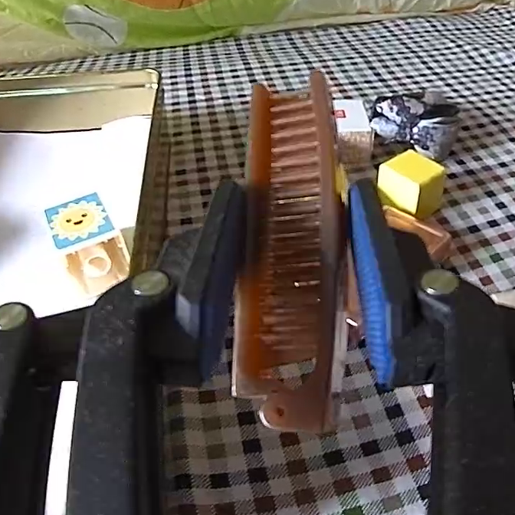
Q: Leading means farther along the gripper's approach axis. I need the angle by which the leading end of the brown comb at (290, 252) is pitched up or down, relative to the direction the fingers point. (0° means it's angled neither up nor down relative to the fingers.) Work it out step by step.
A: Ends: upper (298, 71); lower (282, 431)
Axis, lower to upper (right, down, forward): (0.07, -0.97, 0.23)
Fingers: (0.06, -0.61, 0.79)
Result: 39 degrees up.
